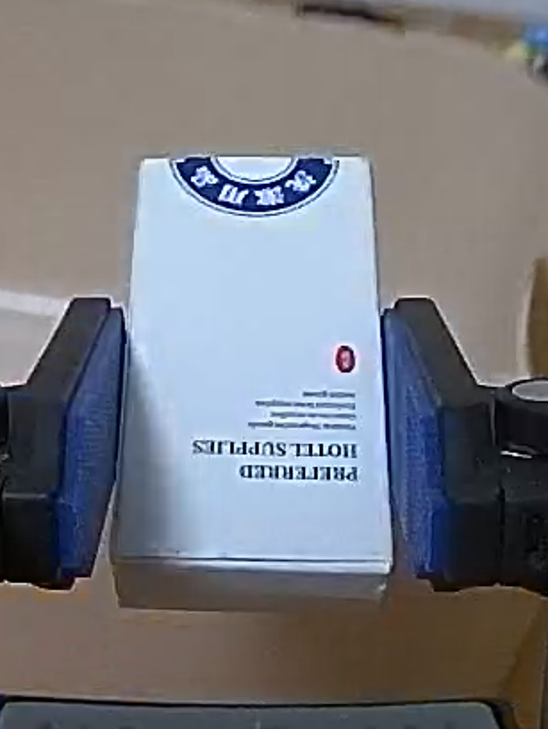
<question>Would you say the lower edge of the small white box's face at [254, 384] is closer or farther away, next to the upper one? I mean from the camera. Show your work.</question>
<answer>Normal (right, down, forward): [0.03, -0.44, -0.90]
Result: closer</answer>
